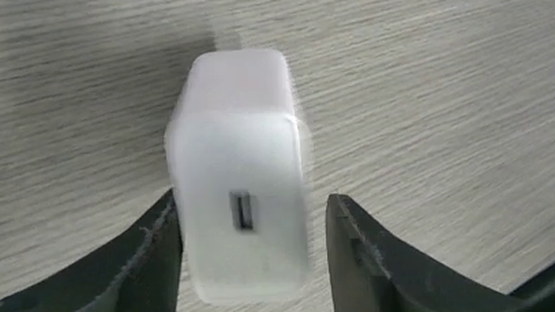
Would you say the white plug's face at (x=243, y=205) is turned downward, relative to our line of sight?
yes
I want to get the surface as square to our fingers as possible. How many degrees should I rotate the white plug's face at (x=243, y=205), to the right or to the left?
0 degrees
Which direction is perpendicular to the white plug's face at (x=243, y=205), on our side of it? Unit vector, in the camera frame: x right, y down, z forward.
(0.03, 0.40, -0.92)
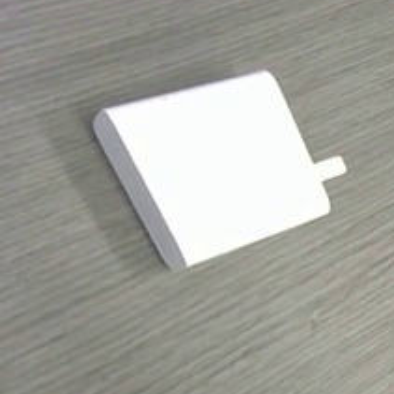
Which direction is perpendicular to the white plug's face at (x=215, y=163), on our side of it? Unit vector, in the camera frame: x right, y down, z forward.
(0.20, -0.12, -0.97)
